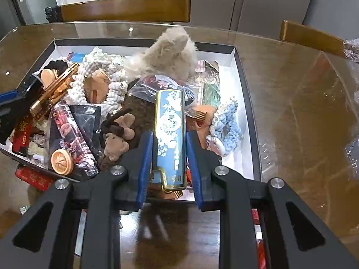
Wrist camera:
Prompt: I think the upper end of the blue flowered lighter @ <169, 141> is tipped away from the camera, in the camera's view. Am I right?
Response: Yes.

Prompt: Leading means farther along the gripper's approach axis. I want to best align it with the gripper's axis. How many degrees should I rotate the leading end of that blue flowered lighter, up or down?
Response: Turn it 37° down.

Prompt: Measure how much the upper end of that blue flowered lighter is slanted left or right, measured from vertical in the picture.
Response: 2° right.

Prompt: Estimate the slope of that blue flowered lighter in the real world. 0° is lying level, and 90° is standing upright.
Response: 3°.

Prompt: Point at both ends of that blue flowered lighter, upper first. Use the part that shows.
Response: <170, 89> and <167, 192>

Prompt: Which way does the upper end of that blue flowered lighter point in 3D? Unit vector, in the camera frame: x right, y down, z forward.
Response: [0.00, -0.92, 0.39]

